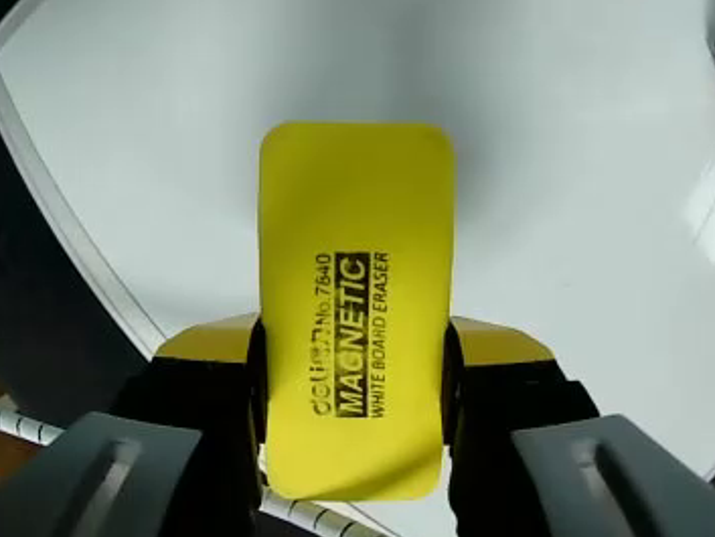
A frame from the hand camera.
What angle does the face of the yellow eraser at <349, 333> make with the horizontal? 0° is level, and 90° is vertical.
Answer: 3 degrees
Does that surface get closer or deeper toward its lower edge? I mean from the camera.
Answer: deeper
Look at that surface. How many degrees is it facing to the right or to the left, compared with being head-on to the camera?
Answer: to the left by 1 degree
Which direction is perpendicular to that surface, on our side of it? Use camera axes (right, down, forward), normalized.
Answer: (0.00, 0.17, -0.99)
